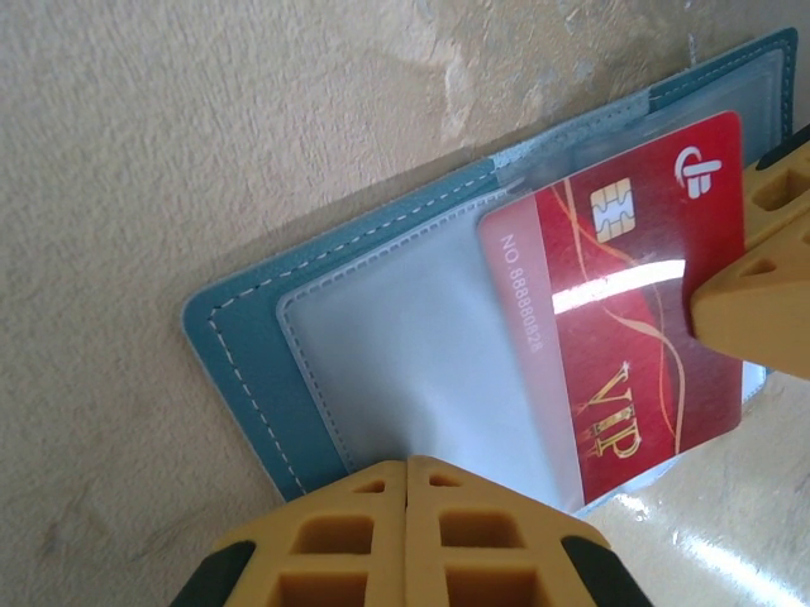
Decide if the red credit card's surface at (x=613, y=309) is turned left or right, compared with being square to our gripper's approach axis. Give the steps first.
Normal (right, down, forward): [0.26, 0.38, -0.89]
Fingers: [0.00, -0.44, 0.90]
Result: Right.
